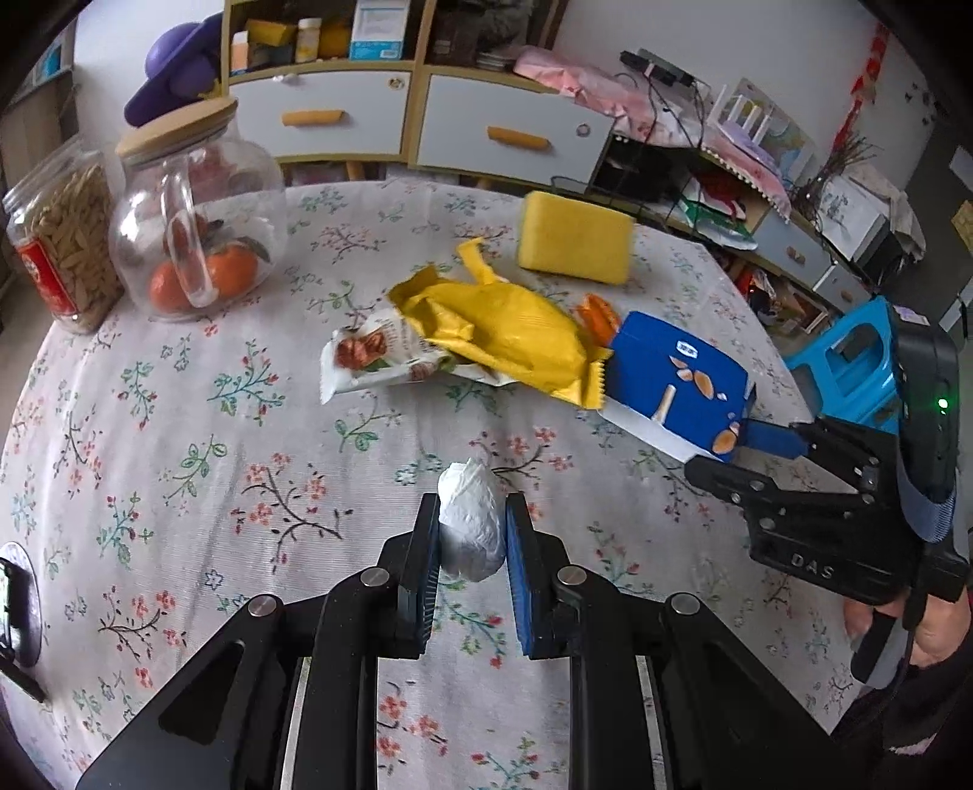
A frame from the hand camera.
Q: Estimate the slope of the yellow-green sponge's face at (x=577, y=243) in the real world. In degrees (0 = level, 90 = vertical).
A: 68 deg
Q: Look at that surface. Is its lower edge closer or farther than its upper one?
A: farther
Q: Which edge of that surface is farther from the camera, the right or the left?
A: right
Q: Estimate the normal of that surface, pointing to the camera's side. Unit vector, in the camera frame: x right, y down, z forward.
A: [0.14, 0.57, -0.81]
